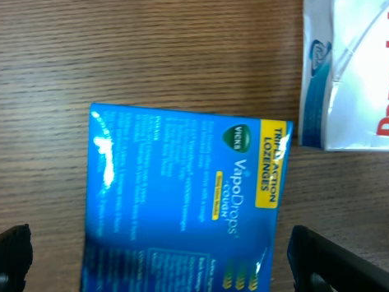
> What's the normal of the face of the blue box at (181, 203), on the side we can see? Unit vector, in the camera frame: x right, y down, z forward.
x=0.09, y=0.01, z=-1.00
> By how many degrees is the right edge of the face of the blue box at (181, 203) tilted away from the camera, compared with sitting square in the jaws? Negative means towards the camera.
-2
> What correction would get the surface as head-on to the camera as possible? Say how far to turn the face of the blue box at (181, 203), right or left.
Turn it 2 degrees left.
